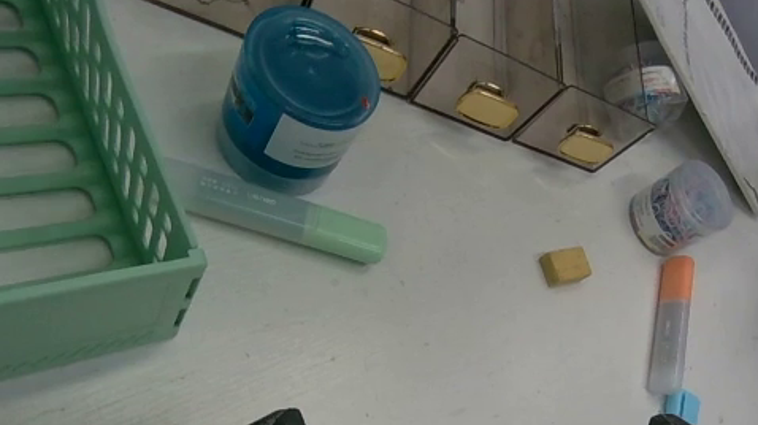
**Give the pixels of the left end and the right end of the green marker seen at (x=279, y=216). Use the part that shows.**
(x=160, y=180) and (x=385, y=248)

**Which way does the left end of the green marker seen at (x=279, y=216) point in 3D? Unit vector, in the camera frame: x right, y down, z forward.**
(-0.93, -0.29, -0.22)

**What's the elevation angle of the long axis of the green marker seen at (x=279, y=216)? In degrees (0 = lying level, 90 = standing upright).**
4°.

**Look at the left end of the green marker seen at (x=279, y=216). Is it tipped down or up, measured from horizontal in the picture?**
Up.

